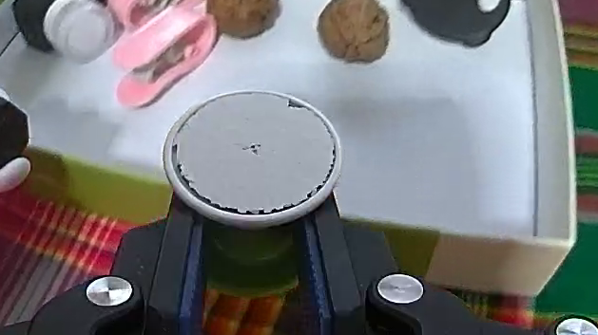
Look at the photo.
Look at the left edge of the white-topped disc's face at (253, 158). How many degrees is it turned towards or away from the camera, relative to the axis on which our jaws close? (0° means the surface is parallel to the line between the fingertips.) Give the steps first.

Normal (right, down, forward): x=0.04, y=-0.63, z=-0.78
Line between the fingertips: x=1.00, y=-0.01, z=0.09
Result: away from the camera by 2 degrees

